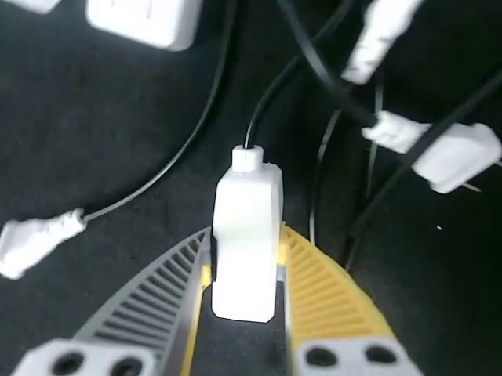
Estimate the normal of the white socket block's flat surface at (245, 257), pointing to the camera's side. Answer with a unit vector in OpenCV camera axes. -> x=-0.13, y=0.23, z=-0.96
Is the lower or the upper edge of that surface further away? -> lower
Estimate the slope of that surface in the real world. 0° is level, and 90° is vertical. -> 5 degrees
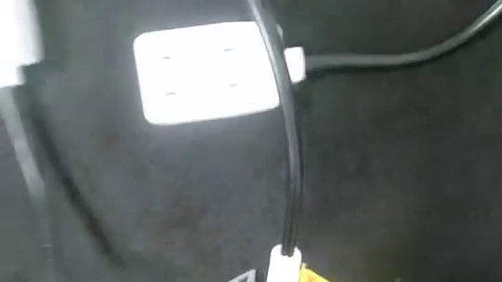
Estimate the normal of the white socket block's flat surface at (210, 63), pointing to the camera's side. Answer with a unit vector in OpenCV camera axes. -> x=-0.10, y=-0.01, z=-1.00
